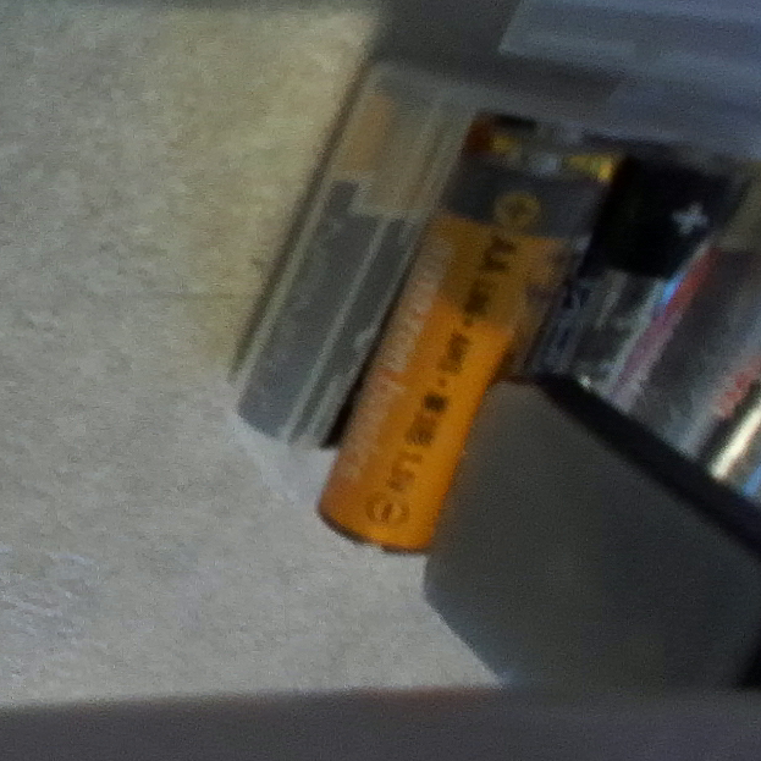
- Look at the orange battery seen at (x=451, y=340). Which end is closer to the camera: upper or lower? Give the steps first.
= Ends: upper (x=551, y=127); lower (x=357, y=538)
Axis, lower to upper (right, down, forward): [0.34, -0.89, -0.30]
Result: the upper end
